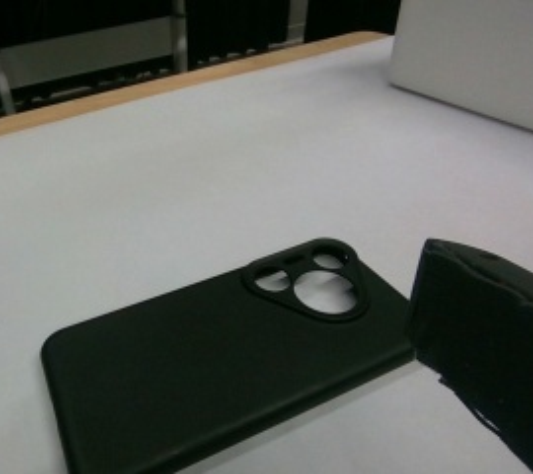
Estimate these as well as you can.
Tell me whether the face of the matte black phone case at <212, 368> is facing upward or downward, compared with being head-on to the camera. up
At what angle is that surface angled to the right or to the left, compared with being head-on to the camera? 2° right
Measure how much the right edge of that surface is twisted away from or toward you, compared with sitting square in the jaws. 4° toward
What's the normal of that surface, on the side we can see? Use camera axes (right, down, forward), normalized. x=0.09, y=-0.77, z=-0.63
